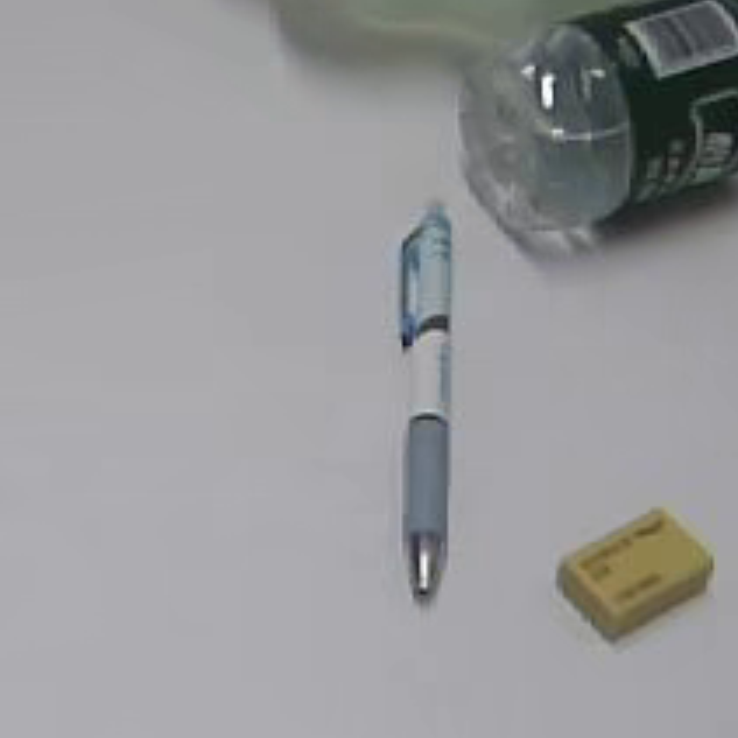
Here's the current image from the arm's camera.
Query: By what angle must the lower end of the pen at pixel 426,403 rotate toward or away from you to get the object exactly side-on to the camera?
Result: Turn it away from me by 46°
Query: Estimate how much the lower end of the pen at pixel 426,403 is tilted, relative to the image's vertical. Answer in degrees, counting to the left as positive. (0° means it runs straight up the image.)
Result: -1
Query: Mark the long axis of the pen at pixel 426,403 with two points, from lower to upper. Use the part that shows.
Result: 428,599 and 424,204
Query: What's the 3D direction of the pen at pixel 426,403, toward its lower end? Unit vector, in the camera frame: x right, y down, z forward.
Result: x=-0.01, y=0.69, z=-0.72
